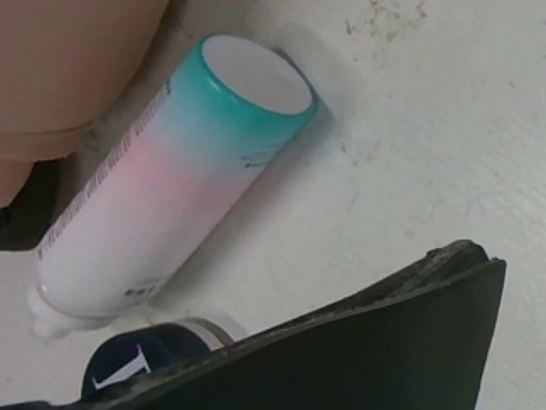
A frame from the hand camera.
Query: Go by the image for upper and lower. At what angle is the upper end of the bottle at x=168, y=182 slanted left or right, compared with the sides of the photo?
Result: right by 38°
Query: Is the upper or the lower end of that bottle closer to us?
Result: upper
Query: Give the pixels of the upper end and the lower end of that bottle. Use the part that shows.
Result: x=271, y=48 and x=46, y=338
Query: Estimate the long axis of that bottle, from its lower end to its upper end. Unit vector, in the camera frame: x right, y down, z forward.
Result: x=0.47, y=-0.66, z=-0.58
